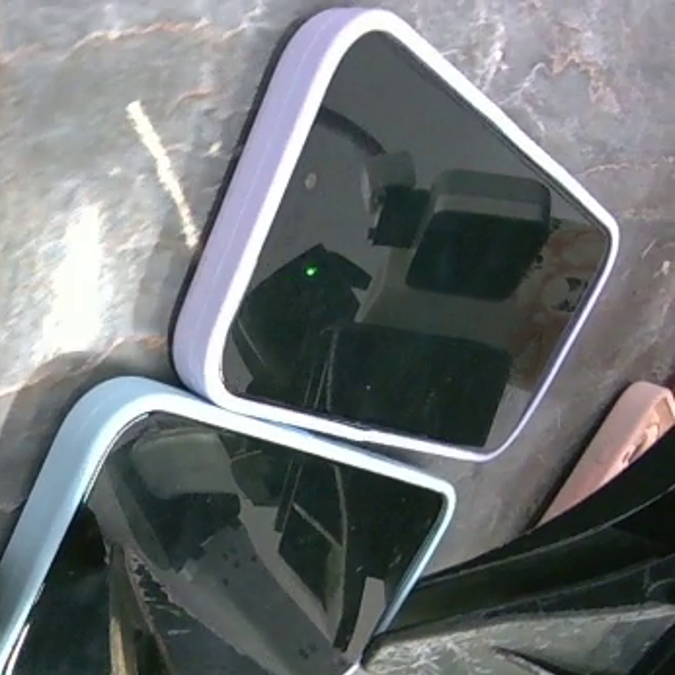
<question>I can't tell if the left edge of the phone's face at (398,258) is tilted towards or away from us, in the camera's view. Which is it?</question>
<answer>towards</answer>
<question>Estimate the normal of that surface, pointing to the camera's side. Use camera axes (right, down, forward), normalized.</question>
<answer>[0.76, 0.31, -0.57]</answer>
